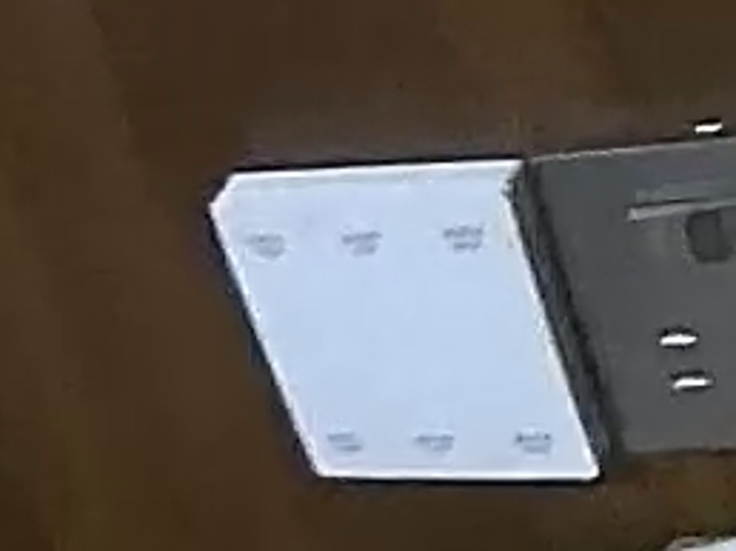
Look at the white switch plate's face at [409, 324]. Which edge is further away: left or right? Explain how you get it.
Normal (right, down, forward): (-0.39, 0.56, -0.73)
Result: The left edge
